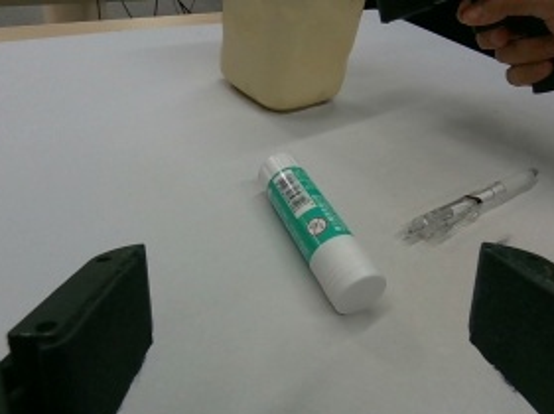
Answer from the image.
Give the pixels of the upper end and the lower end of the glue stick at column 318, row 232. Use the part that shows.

column 268, row 158 and column 369, row 306

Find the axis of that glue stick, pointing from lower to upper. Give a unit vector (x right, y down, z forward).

(-0.39, -0.62, 0.68)

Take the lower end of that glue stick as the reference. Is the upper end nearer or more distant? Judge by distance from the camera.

More distant.

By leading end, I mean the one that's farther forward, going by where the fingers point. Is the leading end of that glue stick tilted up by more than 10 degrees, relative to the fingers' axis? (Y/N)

Y

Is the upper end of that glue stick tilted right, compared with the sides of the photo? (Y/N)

N

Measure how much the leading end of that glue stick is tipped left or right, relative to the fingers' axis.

Left by 26 degrees.

